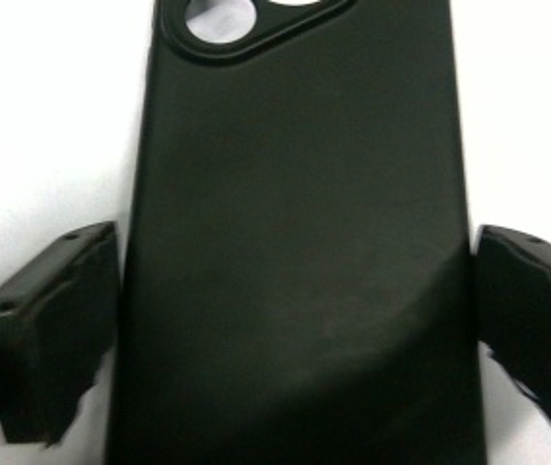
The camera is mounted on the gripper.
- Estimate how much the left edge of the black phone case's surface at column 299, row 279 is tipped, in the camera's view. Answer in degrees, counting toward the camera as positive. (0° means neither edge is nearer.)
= 5
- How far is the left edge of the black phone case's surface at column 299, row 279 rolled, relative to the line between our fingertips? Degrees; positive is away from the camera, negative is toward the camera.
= 1
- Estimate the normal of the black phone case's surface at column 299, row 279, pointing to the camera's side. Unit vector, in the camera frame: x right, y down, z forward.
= (0.04, -0.18, -0.98)
